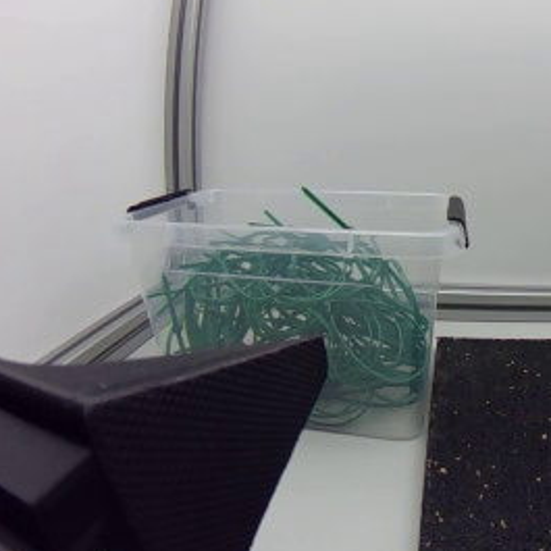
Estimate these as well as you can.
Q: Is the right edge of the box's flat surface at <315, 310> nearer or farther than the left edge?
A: nearer
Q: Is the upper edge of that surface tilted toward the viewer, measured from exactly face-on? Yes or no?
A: yes
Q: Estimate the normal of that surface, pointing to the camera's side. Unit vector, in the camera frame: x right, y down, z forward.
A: (-0.38, 0.43, -0.82)
